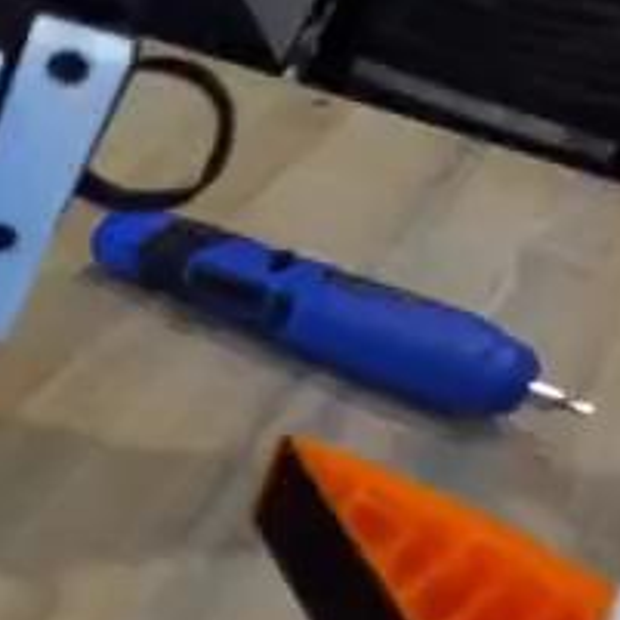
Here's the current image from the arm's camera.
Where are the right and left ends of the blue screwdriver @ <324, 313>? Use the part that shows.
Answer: <590, 417> and <98, 226>
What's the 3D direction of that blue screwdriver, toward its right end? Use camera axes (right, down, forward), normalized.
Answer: x=0.90, y=0.41, z=-0.15
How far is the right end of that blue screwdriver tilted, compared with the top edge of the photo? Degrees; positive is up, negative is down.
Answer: -21
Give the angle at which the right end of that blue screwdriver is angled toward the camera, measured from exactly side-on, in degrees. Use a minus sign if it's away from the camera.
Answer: 8
